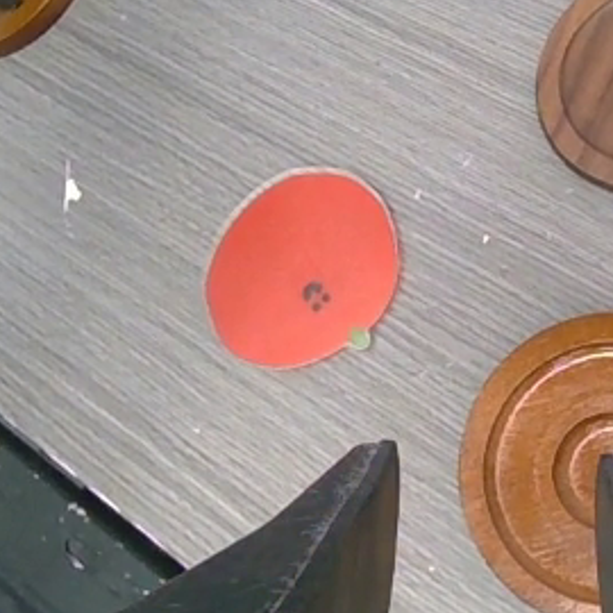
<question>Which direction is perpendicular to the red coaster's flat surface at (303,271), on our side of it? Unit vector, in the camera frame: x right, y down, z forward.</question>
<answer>x=-0.47, y=-0.20, z=-0.86</answer>
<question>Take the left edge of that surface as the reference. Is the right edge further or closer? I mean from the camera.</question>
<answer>Closer.</answer>
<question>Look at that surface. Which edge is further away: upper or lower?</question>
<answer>Upper.</answer>
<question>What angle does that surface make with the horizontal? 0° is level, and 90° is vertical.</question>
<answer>0 degrees.</answer>
